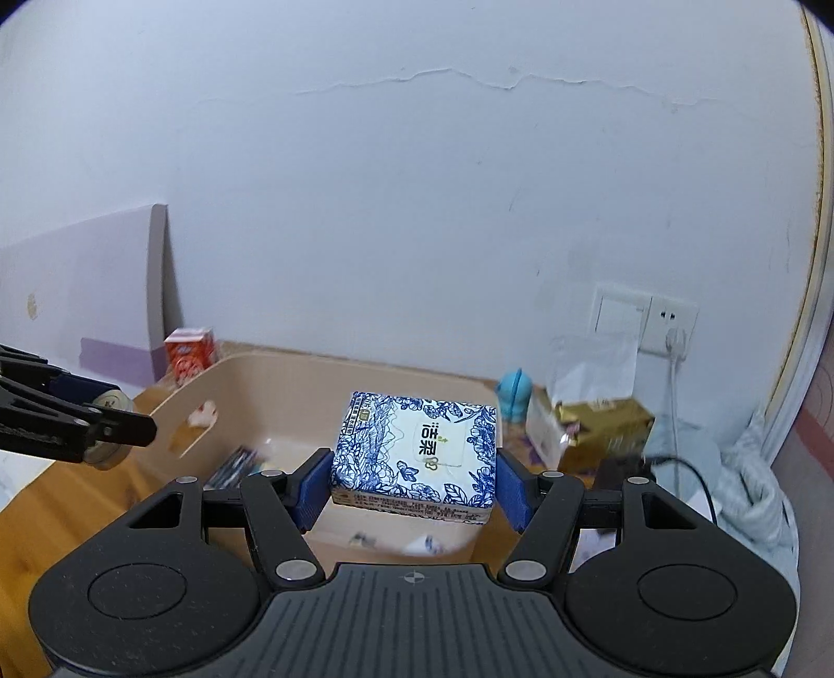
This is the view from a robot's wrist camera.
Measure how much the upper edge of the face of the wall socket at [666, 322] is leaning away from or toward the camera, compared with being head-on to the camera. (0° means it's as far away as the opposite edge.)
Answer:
Toward the camera by 17 degrees
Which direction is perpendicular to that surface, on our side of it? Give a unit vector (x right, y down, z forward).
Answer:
[-0.23, 0.32, -0.92]
